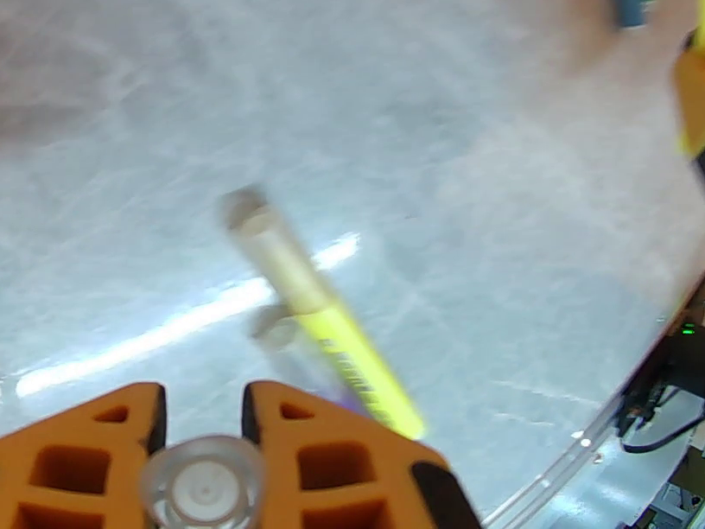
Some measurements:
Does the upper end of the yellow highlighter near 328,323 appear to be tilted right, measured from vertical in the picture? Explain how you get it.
Ends: upper 238,200; lower 415,440
Result: no

